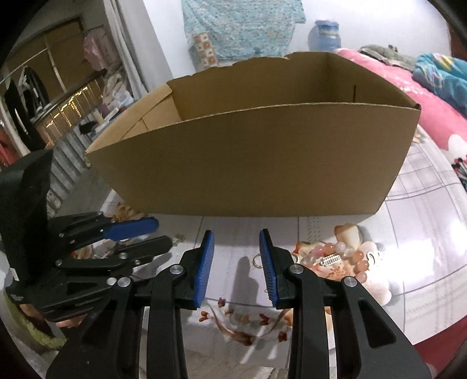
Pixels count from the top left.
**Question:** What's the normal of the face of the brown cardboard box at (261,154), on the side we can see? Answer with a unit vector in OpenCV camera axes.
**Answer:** x=-0.15, y=0.81, z=-0.56

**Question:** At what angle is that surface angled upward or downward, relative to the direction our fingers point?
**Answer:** Down by 41°

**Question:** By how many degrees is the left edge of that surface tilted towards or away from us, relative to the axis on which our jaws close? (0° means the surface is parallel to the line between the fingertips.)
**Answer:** Away by 8°

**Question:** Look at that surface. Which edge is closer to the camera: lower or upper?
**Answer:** Upper

